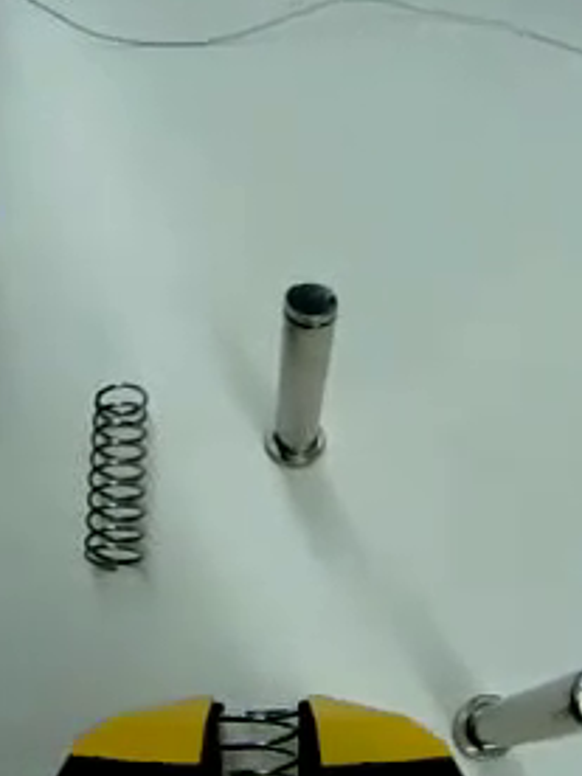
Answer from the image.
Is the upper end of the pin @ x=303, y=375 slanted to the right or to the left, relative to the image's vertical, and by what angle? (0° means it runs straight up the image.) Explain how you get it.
Ends: upper x=312, y=284; lower x=294, y=466
Result: Right by 6°
